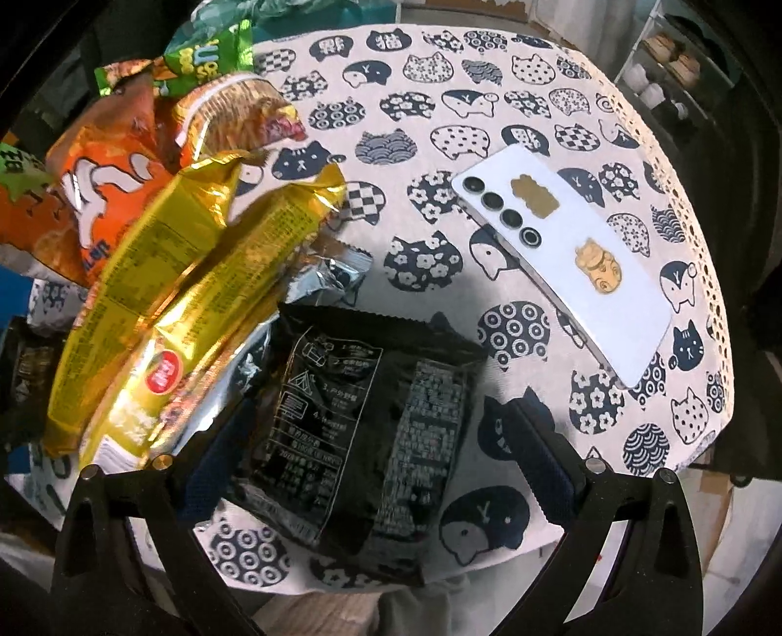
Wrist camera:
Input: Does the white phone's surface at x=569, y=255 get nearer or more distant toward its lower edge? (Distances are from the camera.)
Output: Nearer
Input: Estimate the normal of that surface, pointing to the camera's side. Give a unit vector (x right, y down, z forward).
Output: x=-0.03, y=-0.27, z=-0.96
